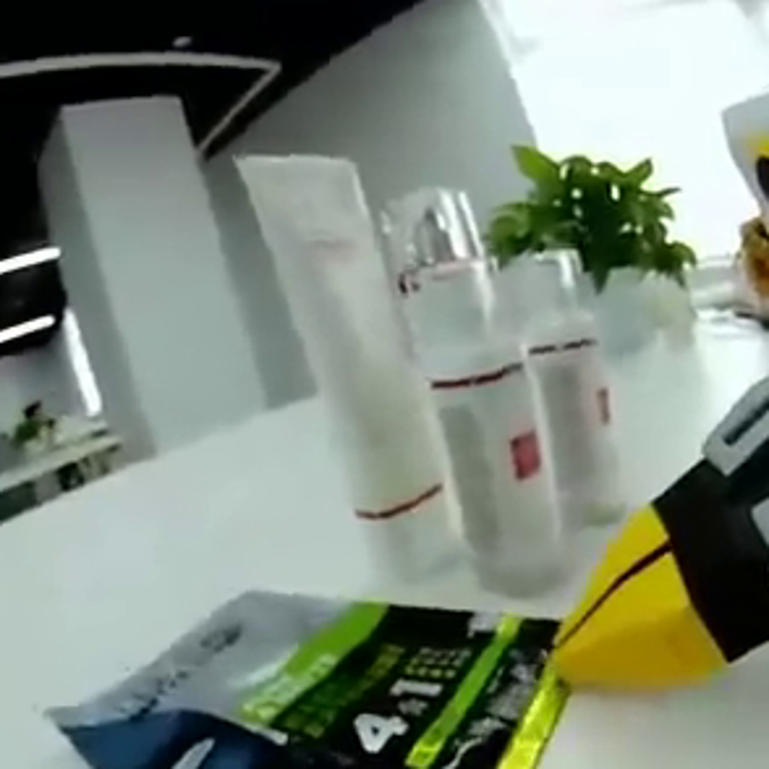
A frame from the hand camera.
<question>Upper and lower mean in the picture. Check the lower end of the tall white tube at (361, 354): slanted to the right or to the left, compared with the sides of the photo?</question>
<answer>To the right.</answer>
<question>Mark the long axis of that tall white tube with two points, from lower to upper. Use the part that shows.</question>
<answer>(419, 574) and (293, 141)</answer>
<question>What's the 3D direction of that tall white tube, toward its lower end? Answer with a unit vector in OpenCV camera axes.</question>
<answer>(0.26, 0.96, 0.02)</answer>
